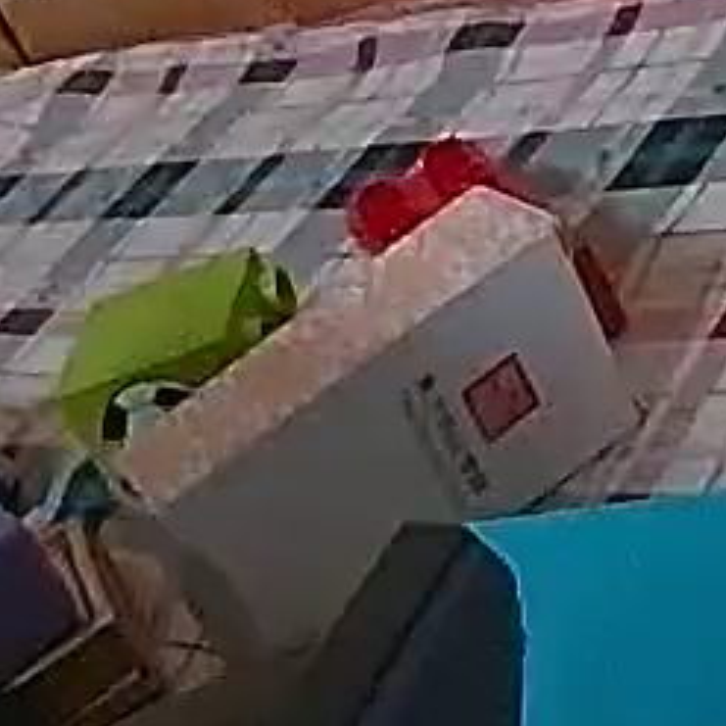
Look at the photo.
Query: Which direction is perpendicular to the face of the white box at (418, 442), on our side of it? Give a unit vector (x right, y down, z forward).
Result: [0.41, 0.32, -0.85]
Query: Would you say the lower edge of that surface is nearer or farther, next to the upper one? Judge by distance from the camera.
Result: farther
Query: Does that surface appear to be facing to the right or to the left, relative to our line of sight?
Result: right
